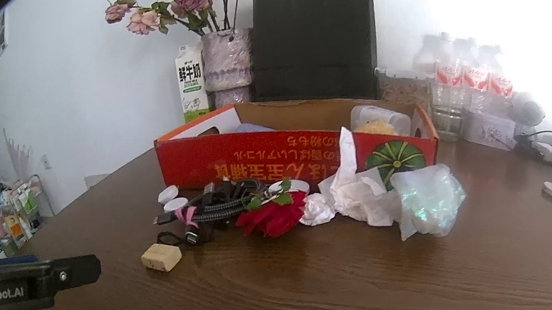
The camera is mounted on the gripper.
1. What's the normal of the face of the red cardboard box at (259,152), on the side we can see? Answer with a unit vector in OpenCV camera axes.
(-0.32, 0.39, -0.86)
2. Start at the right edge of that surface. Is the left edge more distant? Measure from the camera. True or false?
true
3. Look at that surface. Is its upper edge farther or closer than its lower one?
closer
